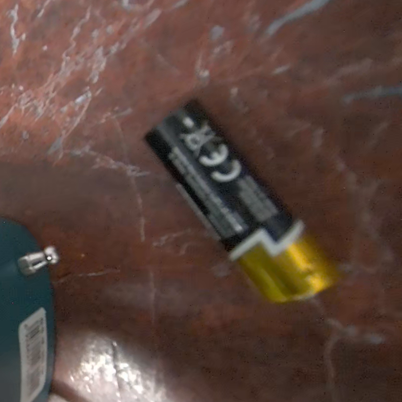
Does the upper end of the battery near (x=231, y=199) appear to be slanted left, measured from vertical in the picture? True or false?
true
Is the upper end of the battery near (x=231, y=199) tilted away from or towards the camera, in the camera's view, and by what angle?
towards by 4 degrees
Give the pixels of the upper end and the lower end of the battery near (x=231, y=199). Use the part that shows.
(x=165, y=117) and (x=311, y=296)
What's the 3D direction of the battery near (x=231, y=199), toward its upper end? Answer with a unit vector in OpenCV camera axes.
(-0.56, -0.83, -0.04)
